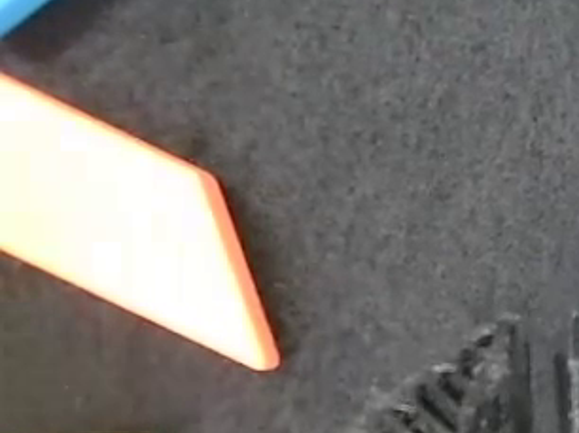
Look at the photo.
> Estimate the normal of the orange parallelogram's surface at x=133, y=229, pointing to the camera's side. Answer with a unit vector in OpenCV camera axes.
(-0.27, 0.01, -0.96)
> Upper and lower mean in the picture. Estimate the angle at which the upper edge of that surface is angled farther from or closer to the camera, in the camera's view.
Closer by 1 degree.
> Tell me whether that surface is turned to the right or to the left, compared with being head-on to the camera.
Left.
